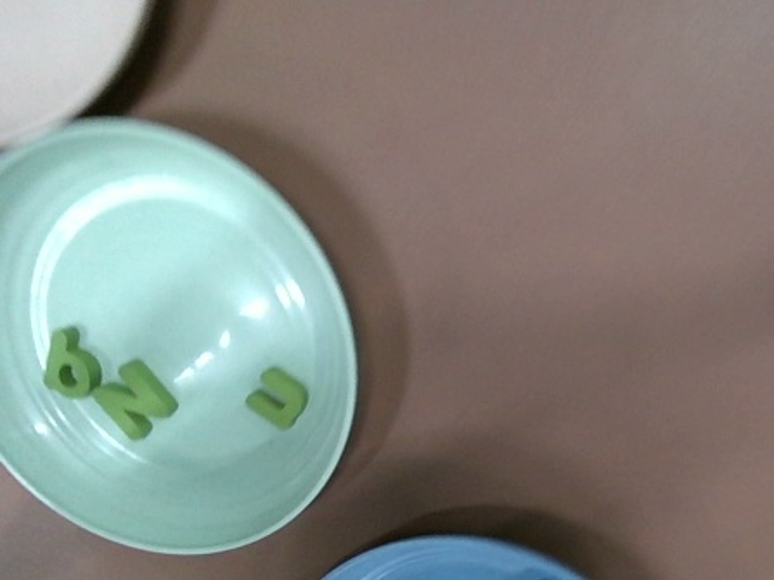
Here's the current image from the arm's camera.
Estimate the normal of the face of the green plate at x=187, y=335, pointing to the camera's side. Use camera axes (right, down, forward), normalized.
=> x=-0.36, y=0.17, z=-0.92
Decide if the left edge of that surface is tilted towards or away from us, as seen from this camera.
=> Away from us.
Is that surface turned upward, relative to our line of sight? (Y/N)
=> N
